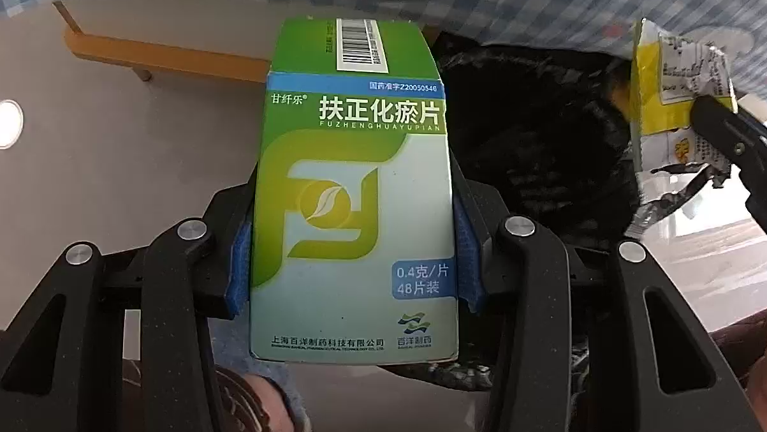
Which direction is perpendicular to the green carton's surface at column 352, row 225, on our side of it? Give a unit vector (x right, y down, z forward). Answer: x=0.15, y=-0.14, z=-0.98
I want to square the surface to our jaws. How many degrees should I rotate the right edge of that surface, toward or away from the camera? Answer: turn it 4 degrees toward the camera
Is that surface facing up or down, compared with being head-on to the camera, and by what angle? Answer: 7 degrees up
